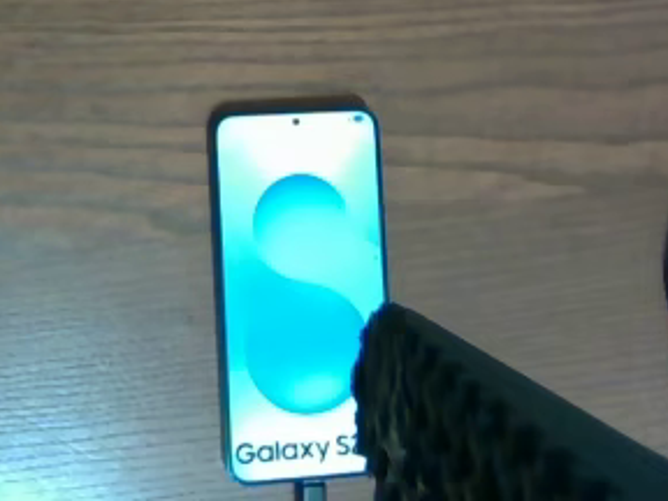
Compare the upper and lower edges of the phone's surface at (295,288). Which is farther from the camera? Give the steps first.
Normal (right, down, forward): x=0.43, y=0.14, z=-0.89
Result: lower
